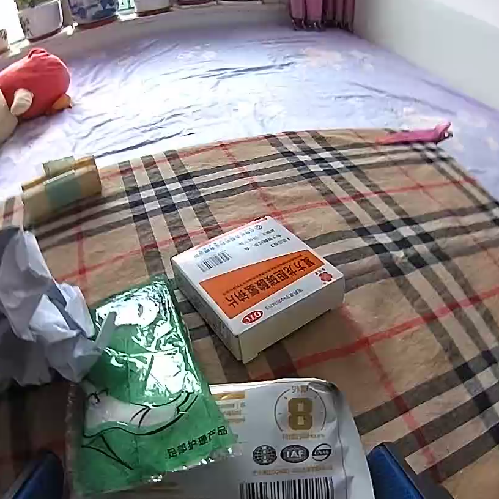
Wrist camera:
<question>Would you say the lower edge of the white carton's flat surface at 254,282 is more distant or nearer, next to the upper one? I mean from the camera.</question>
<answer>Nearer</answer>
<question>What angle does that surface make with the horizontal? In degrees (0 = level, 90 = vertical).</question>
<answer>2°</answer>
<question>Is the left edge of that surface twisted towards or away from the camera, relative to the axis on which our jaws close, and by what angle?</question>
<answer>Away by 5°</answer>
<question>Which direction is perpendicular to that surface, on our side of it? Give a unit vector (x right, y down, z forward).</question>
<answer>[-0.02, -0.76, -0.65]</answer>
